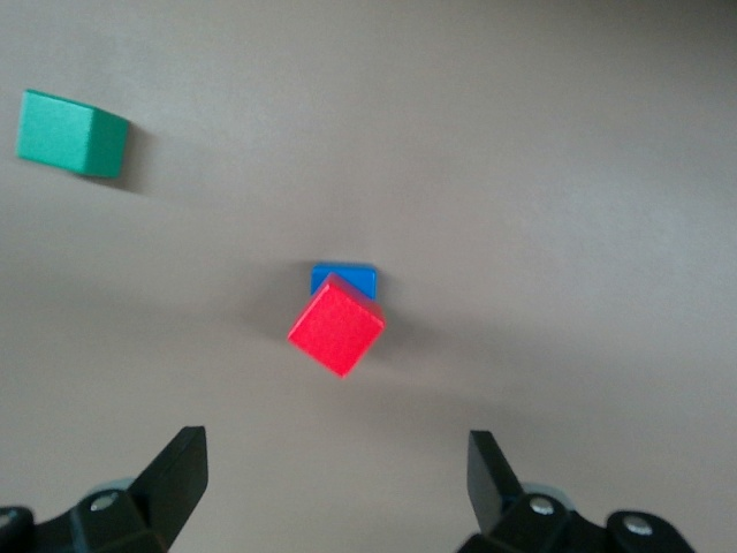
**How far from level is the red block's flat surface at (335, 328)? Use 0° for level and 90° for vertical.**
3°

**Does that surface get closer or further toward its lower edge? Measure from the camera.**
further

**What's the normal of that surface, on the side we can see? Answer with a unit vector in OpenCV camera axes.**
(-0.02, 0.14, -0.99)

